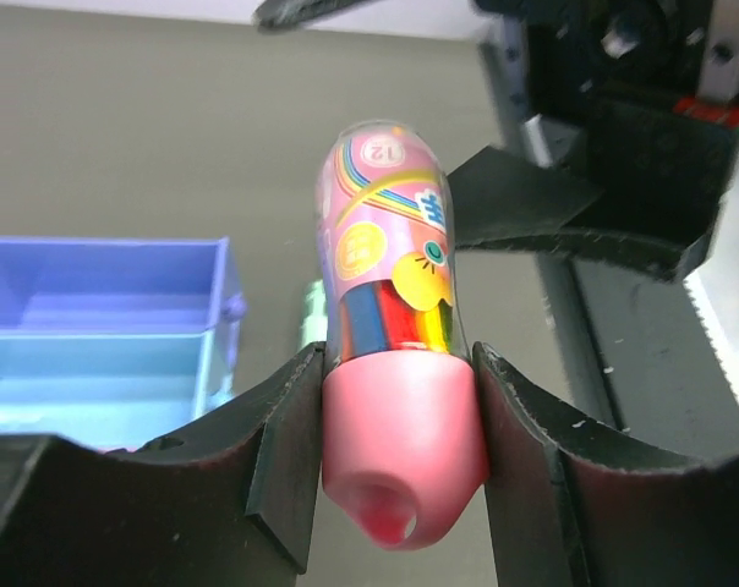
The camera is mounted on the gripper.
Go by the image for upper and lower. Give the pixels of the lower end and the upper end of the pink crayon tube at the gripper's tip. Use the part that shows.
(412,549) and (375,121)
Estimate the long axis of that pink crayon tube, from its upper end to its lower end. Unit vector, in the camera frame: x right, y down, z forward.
(0.05, 0.84, -0.54)
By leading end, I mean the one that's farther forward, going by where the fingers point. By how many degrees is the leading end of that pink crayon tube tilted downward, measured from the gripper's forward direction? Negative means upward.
-7
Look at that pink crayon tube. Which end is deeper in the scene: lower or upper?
The upper end.
